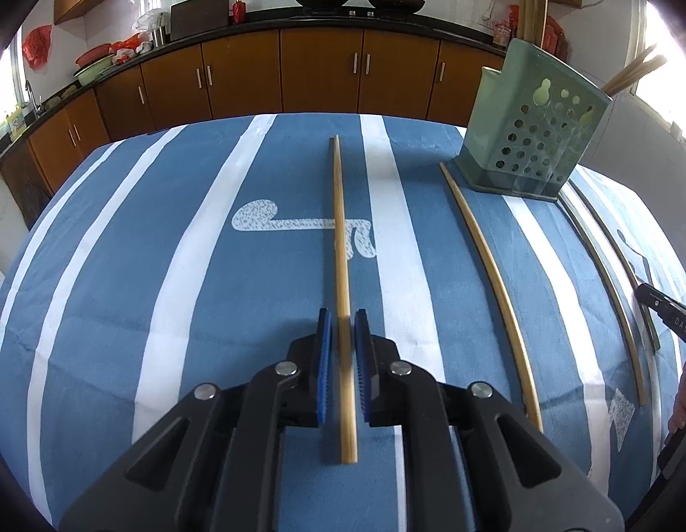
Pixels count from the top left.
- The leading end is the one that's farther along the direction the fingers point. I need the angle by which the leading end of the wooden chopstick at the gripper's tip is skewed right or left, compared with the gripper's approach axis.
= 2 degrees left
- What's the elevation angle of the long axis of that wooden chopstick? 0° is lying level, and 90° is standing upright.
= 0 degrees
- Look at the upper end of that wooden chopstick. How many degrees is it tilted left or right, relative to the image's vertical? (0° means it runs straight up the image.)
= 2 degrees left
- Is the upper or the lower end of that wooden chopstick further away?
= upper
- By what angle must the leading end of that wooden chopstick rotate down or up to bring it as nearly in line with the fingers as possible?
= turn it 36 degrees down
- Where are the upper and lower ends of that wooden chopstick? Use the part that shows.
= [336, 134] and [350, 463]
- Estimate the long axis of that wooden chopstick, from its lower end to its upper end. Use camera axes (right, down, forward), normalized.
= (-0.04, -0.81, 0.59)
